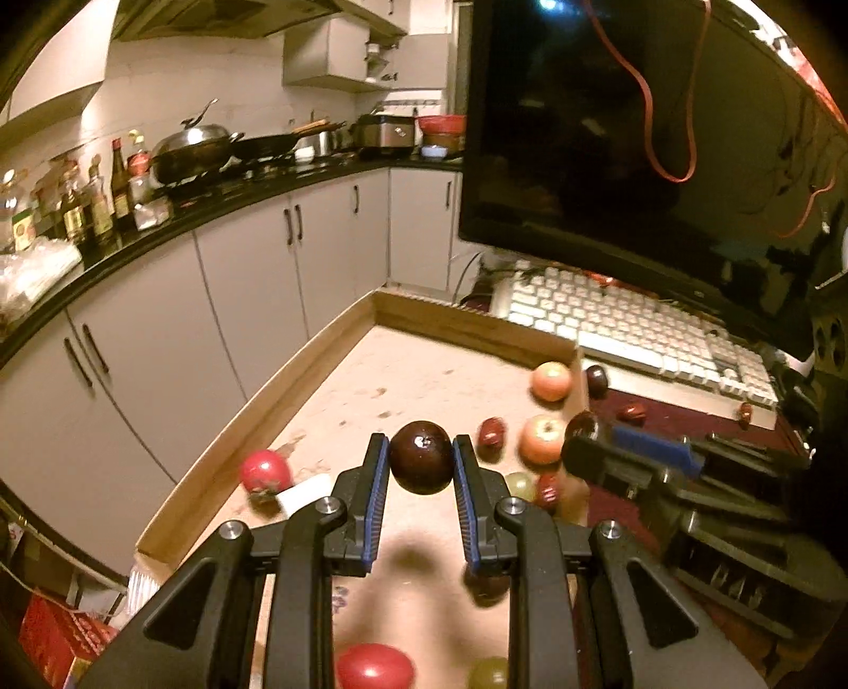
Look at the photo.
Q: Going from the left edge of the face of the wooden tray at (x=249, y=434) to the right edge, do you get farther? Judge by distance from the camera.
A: yes
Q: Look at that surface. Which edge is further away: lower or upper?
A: lower
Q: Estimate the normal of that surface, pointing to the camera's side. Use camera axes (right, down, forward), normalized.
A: (0.93, 0.12, -0.34)
